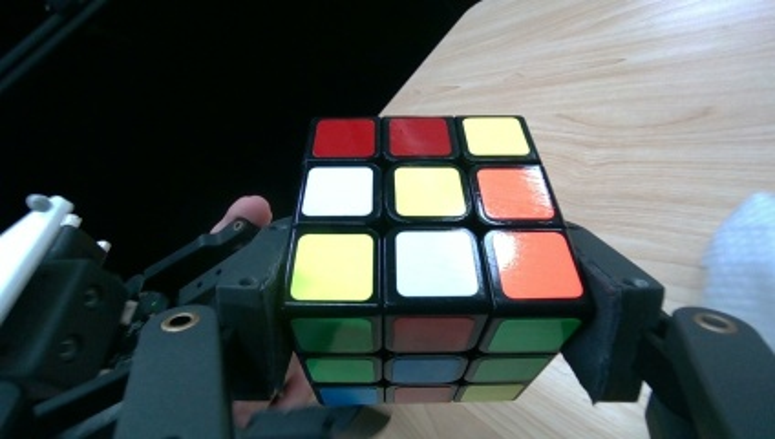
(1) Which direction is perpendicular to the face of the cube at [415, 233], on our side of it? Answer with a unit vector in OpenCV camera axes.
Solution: (0.01, -0.58, -0.81)
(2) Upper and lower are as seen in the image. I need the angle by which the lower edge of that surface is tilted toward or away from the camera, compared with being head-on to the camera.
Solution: 34° toward
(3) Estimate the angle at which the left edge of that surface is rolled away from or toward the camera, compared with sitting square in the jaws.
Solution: 0°
